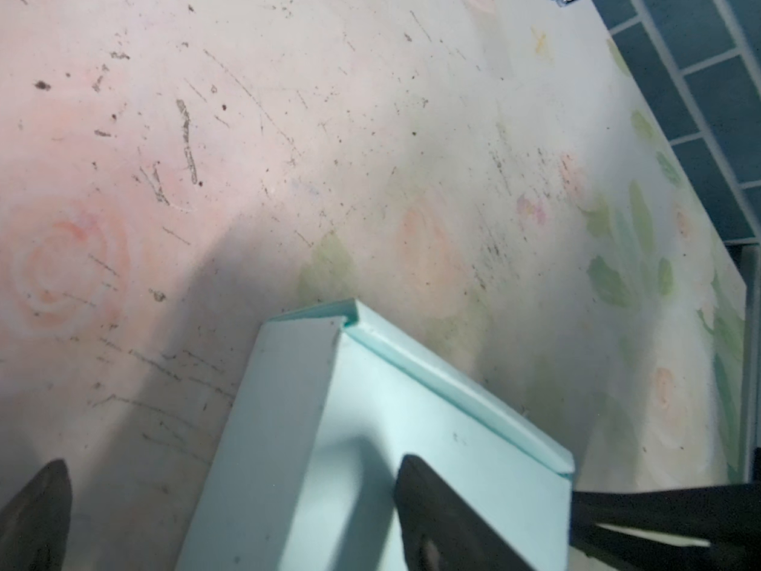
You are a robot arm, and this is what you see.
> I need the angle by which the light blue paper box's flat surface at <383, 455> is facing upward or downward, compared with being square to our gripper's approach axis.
up by 38 degrees
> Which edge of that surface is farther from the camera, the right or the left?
right
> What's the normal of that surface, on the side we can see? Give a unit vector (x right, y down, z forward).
(0.71, -0.10, -0.70)
